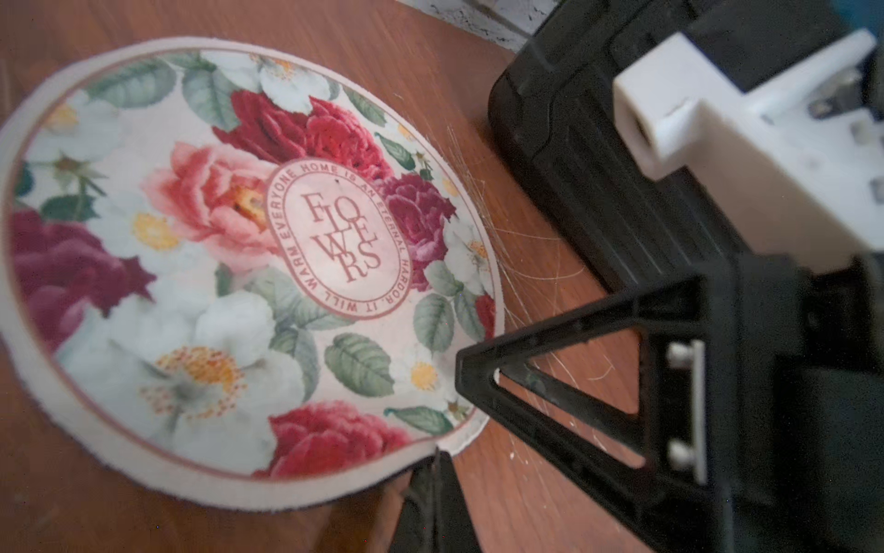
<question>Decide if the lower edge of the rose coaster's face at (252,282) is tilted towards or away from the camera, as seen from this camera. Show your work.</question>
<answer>Normal (right, down, forward): x=0.59, y=-0.41, z=-0.69
Result: towards the camera</answer>
